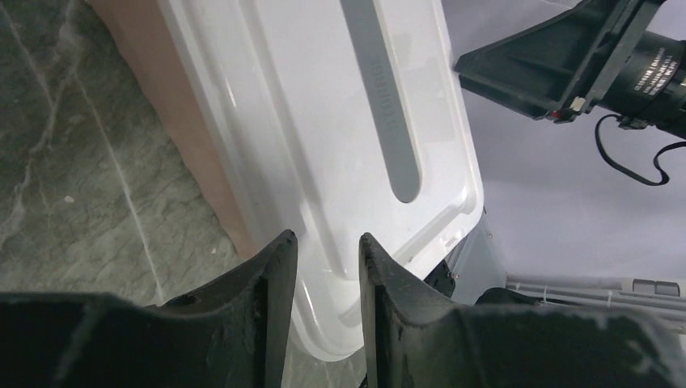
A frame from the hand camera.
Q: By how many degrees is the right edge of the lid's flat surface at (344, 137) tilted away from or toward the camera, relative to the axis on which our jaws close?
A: 44 degrees away
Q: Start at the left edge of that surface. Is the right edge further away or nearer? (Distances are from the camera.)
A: further away
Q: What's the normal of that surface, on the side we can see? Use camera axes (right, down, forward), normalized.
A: x=0.70, y=-0.03, z=-0.72
